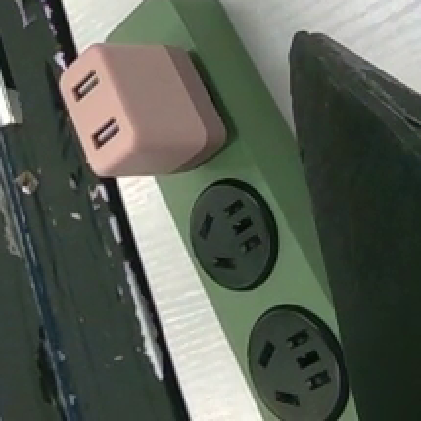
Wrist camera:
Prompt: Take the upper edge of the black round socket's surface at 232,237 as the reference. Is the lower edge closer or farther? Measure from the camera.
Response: Farther

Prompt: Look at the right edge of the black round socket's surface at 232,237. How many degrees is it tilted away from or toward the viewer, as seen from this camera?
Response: Toward by 38°

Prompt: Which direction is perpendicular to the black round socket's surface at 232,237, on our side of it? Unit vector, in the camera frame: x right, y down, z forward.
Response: x=-0.62, y=0.13, z=-0.77

